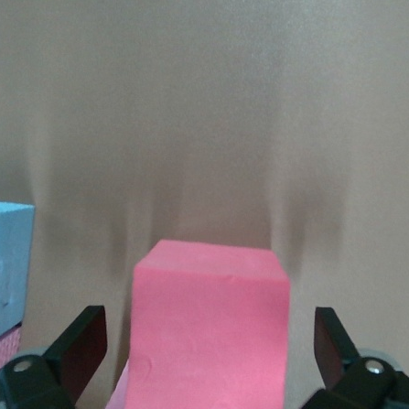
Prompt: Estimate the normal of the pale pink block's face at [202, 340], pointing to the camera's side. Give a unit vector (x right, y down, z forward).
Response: [-0.05, 0.04, -1.00]

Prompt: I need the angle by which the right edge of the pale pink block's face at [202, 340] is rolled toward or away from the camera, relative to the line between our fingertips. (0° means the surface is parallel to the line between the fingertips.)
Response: 2° away from the camera.

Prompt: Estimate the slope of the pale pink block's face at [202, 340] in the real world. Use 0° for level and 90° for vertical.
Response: 2°.

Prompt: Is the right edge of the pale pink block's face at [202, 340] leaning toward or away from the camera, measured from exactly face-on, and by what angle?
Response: 3° toward the camera.

